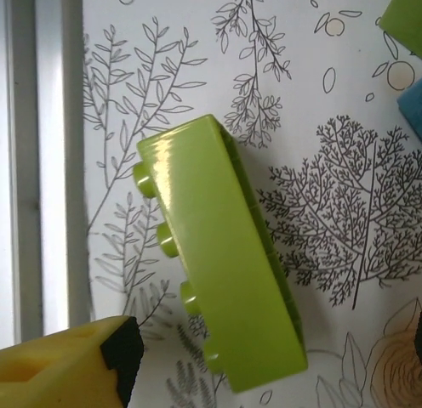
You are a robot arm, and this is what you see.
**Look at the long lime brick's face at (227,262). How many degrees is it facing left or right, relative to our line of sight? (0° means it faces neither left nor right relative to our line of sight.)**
left by 9 deg

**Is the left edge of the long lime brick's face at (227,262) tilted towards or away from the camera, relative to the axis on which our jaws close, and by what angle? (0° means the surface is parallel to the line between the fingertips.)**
away by 1 deg

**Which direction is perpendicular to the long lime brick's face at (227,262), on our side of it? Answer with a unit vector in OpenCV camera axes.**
x=-0.20, y=0.03, z=-0.98

